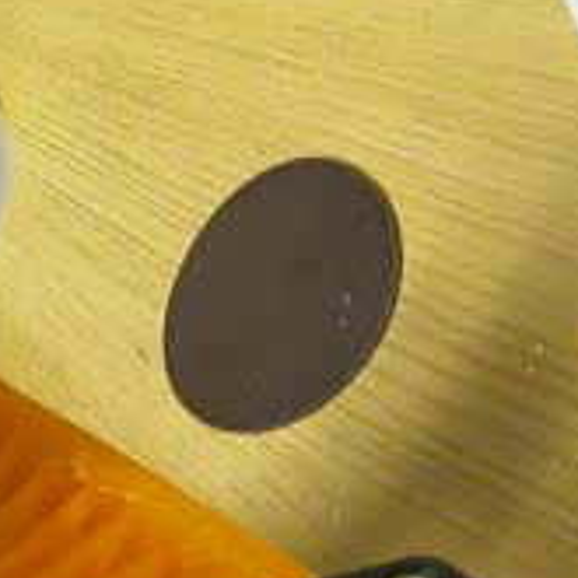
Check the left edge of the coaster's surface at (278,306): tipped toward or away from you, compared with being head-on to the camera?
Away.
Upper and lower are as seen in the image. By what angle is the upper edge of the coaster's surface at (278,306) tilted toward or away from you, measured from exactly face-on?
12 deg away.
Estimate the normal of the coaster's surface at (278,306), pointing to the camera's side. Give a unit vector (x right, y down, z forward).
x=-0.60, y=-0.18, z=-0.78
